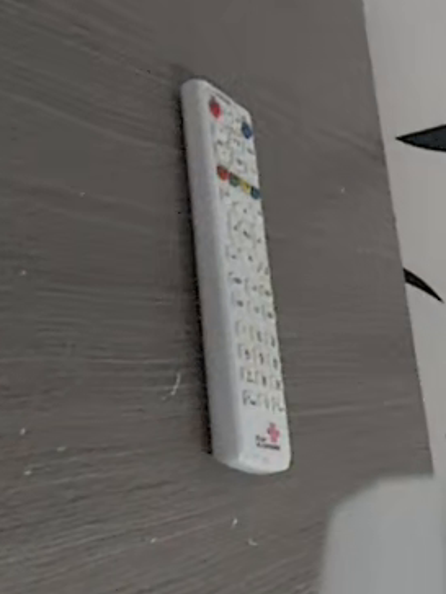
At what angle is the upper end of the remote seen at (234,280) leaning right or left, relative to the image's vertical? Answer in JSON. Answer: {"direction": "left", "degrees": 5}
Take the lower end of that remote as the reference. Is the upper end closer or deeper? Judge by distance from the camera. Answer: Deeper
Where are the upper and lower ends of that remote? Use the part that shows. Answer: (216,77) and (251,475)
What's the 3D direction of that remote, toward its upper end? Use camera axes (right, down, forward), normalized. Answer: x=-0.08, y=-0.95, z=0.31
